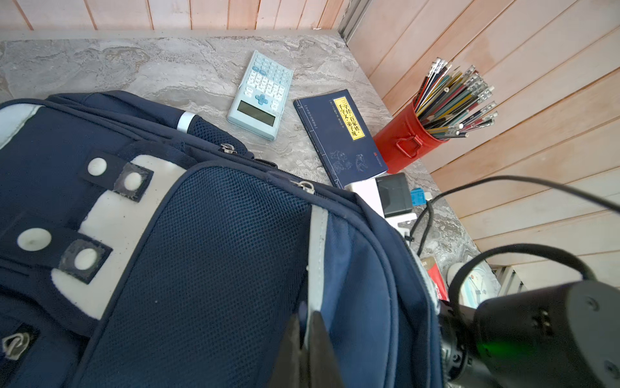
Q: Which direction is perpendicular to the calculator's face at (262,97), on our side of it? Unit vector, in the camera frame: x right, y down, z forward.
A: x=0.44, y=-0.36, z=-0.82
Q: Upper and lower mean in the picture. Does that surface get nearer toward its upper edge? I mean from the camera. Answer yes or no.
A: no
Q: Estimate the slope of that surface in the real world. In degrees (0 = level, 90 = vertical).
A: 1 degree
